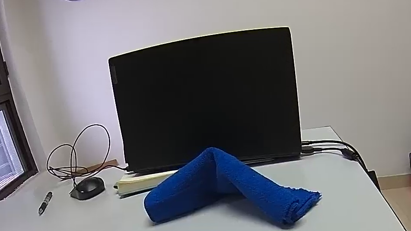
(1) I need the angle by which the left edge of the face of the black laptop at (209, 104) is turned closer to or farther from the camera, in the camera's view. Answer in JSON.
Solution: {"direction": "farther", "degrees": 9}
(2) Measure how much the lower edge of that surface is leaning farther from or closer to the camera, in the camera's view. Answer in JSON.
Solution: {"direction": "farther", "degrees": 6}
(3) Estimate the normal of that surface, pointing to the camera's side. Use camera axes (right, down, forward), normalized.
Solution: (-0.17, 0.14, -0.98)
